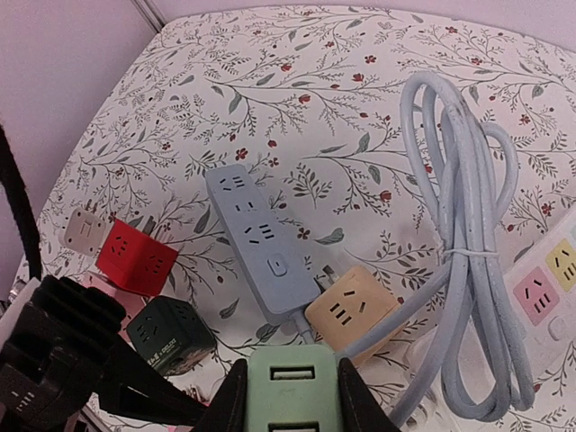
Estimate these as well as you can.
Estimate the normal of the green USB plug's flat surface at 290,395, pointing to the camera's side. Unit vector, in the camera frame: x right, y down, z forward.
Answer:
x=-0.01, y=-0.79, z=-0.61
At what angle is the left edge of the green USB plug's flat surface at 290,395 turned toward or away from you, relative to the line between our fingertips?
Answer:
1° toward.
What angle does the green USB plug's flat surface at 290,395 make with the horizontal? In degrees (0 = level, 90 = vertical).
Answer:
33°.
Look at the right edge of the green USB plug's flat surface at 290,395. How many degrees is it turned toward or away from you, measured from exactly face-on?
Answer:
0°.
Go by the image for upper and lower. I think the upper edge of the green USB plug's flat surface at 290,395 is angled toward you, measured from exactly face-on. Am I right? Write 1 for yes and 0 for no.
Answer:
0
